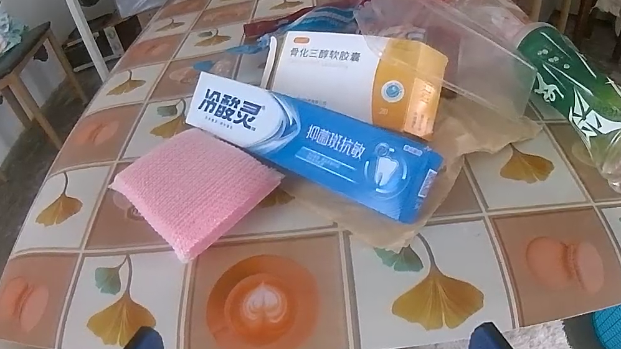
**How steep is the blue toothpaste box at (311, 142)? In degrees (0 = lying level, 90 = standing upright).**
0 degrees

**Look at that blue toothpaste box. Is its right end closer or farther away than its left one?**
closer

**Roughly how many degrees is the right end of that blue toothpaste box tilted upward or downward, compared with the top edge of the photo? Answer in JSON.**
{"direction": "down", "degrees": 24}

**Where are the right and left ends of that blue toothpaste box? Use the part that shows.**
(427, 196) and (192, 93)

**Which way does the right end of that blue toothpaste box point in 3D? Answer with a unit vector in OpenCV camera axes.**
(0.77, 0.39, -0.51)

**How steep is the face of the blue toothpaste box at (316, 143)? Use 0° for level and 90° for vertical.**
44 degrees

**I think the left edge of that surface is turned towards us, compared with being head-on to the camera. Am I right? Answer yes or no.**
no

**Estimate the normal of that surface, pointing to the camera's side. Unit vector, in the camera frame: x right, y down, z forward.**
(-0.52, -0.09, -0.85)

